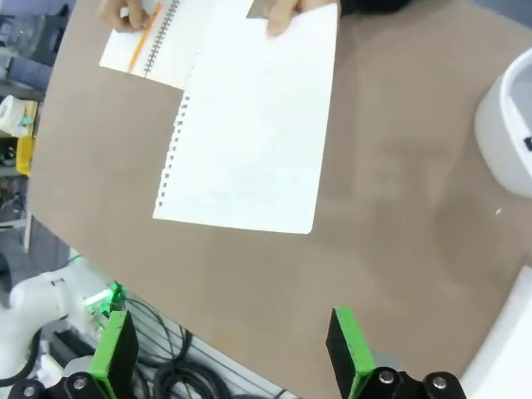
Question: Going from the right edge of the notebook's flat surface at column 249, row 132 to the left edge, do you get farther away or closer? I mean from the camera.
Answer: Farther away.

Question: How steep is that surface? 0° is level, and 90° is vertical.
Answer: 21 degrees.

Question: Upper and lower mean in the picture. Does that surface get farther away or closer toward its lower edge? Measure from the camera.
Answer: Closer.

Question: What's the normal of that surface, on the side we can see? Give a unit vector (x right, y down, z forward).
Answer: [-0.35, -0.30, -0.89]

